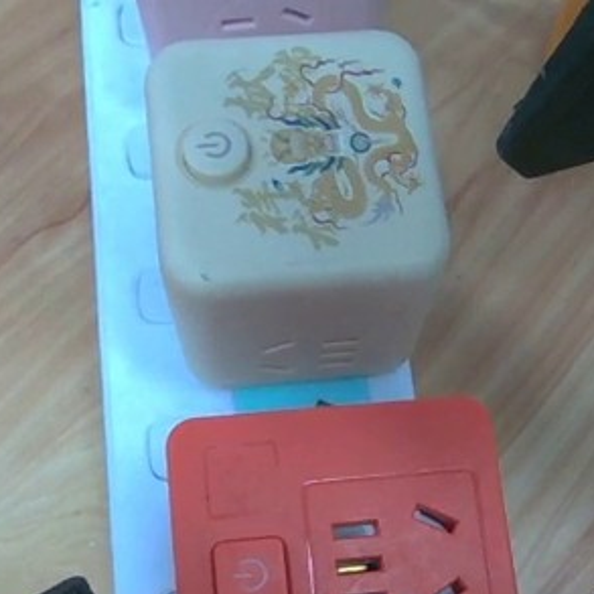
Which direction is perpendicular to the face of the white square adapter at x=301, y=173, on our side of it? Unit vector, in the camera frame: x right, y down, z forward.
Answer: [0.02, -0.42, -0.91]
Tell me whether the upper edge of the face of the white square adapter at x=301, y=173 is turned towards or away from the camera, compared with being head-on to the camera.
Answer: Away from the camera.
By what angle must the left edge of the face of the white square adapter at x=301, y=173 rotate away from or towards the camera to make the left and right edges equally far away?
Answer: Turn it 2° away from the camera.
